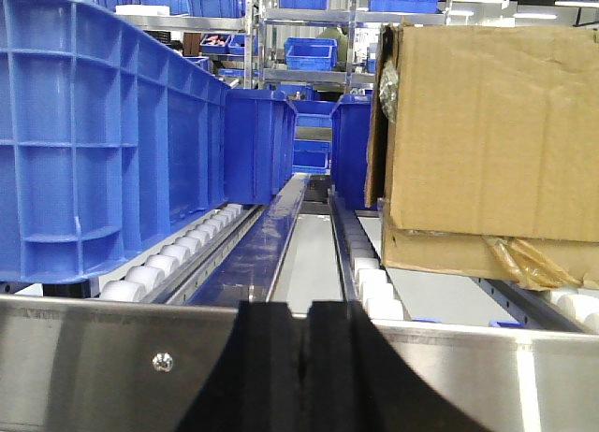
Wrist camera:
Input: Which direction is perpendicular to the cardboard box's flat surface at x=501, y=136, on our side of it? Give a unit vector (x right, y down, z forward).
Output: [-0.15, 0.12, -0.98]
